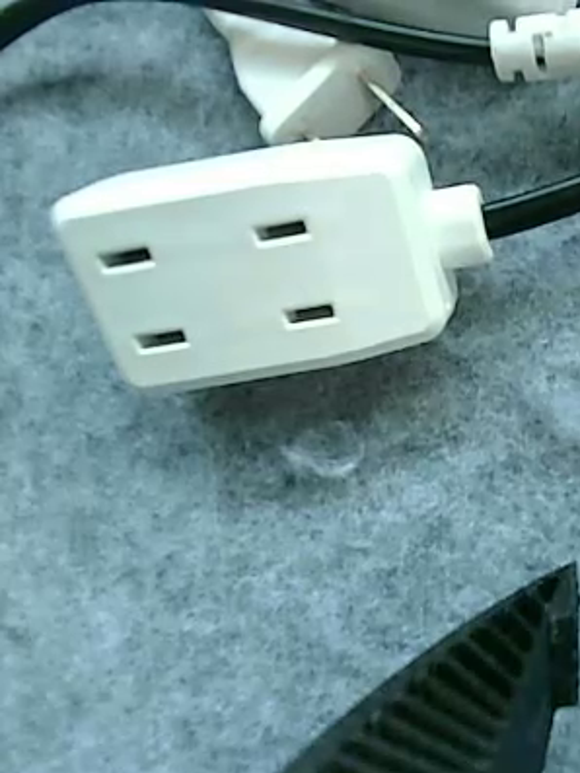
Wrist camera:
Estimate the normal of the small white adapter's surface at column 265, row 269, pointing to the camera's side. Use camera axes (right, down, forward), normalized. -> [-0.28, 0.43, -0.86]
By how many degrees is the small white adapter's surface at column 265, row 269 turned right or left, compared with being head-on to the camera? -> 19° left
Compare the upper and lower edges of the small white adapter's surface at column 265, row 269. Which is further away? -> lower
